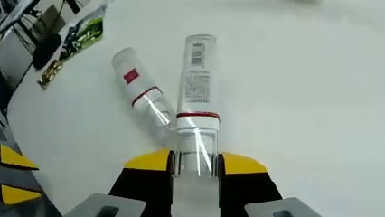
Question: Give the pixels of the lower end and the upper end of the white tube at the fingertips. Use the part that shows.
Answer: <195, 176> and <198, 34>

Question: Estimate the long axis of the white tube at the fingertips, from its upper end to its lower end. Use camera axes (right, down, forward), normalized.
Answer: [-0.03, 0.88, -0.48]

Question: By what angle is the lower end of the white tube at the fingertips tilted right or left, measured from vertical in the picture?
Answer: 1° left

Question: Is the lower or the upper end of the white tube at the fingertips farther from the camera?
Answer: the upper end

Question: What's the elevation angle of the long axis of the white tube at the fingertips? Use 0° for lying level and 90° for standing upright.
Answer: 0°

